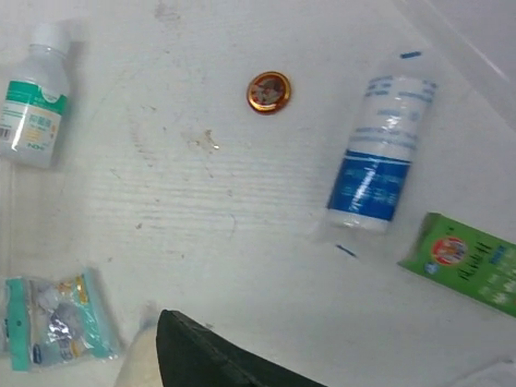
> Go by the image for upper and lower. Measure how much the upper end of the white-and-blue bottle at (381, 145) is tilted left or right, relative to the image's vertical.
right by 19 deg
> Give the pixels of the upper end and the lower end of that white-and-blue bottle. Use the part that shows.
(413, 51) and (354, 228)
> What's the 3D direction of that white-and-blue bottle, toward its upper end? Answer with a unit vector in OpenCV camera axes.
x=0.24, y=-0.97, z=0.04
